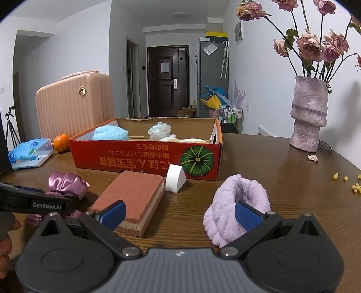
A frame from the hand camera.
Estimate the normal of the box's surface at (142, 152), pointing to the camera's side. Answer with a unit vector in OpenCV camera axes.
x=-0.17, y=0.38, z=-0.91
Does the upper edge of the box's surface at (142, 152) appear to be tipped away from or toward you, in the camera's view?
Toward.
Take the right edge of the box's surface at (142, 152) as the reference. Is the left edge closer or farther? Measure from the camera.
Farther.
